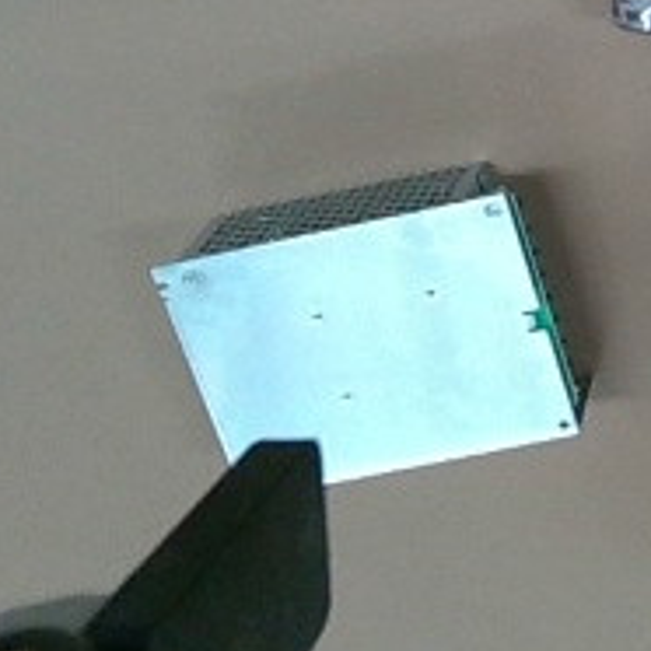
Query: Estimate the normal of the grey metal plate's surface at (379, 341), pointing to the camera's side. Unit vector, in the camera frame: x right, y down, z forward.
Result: (-0.29, 0.47, -0.84)
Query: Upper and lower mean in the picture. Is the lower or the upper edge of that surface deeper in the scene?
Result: lower
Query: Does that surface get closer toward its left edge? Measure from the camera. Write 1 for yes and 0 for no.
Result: 0
